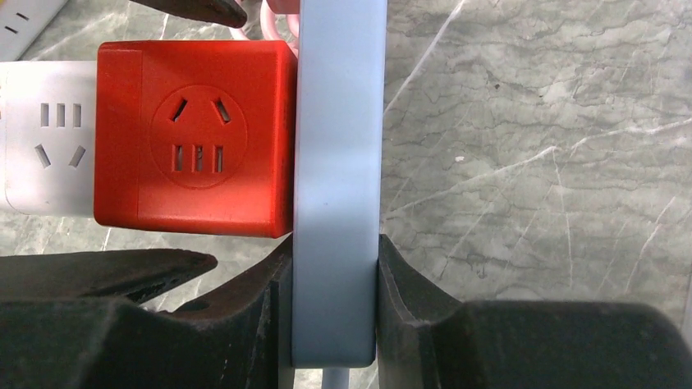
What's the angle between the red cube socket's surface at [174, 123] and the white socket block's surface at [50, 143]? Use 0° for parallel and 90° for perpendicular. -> 6°
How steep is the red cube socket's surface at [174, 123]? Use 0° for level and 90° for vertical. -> 11°
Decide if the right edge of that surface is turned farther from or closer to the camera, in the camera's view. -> closer to the camera
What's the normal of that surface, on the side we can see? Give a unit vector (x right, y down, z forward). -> (-0.11, 0.02, -0.99)
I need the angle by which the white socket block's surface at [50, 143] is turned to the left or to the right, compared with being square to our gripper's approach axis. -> 3° to the left
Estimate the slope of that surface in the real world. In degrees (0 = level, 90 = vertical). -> 17°
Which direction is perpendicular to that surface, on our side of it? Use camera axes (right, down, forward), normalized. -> (-0.07, 0.12, -0.99)
